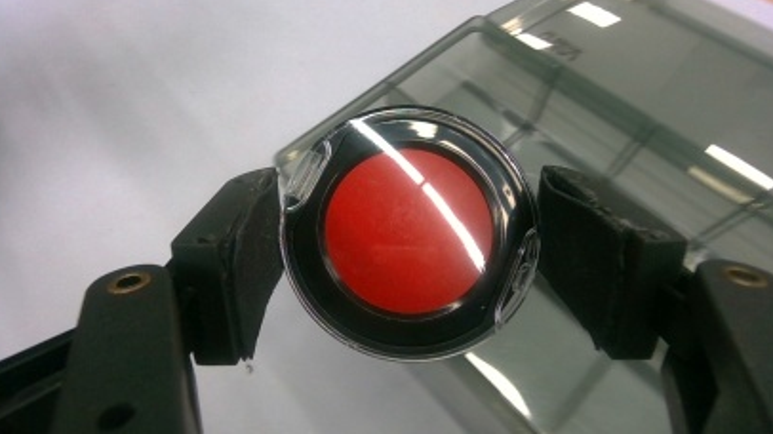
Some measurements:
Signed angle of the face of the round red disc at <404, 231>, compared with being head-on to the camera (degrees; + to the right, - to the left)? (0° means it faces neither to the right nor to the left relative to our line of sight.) 0
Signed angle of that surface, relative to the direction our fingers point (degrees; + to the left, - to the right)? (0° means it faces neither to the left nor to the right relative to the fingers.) 5
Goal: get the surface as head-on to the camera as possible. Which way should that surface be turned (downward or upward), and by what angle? turn it 9 degrees downward
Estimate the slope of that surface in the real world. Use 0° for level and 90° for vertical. 17 degrees
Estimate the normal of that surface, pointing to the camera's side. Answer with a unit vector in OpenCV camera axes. (-0.05, -0.19, -0.98)
